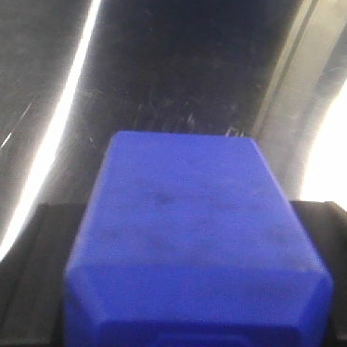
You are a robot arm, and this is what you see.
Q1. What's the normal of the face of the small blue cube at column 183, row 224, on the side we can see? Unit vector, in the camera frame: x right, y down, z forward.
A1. x=0.03, y=-0.87, z=-0.50

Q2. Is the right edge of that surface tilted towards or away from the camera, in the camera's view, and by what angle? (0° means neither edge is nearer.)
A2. 4° away

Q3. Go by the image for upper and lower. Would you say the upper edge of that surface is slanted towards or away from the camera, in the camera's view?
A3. away

